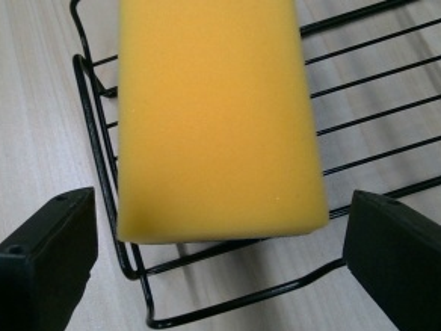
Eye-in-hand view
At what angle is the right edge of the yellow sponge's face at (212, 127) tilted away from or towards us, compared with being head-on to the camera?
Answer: 0 degrees.
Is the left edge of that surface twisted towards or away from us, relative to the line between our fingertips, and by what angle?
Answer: 4 degrees away from us.
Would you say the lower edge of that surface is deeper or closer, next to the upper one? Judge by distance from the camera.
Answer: Closer.
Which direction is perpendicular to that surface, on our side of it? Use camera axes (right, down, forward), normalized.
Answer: [0.03, -0.25, -0.97]
